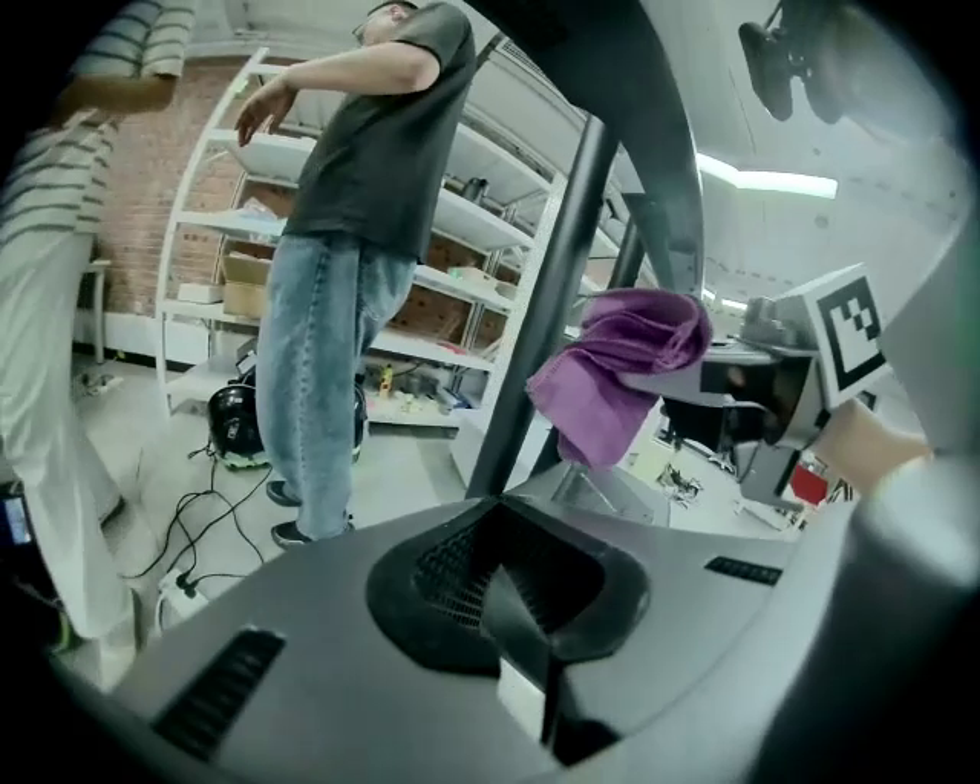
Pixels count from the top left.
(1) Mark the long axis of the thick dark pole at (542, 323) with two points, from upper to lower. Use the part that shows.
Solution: (604, 120) and (478, 501)
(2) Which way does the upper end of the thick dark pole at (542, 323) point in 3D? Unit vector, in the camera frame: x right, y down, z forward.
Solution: x=0.30, y=-0.92, z=-0.27
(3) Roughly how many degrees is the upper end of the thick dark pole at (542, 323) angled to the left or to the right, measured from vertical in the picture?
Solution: 18° right
